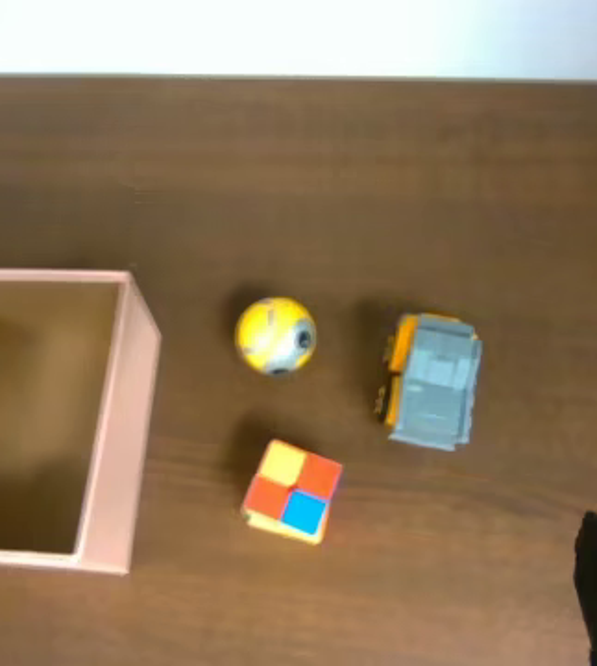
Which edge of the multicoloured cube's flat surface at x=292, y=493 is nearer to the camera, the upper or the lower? The lower edge.
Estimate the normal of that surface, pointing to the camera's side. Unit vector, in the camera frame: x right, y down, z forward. [0.00, -0.43, -0.90]
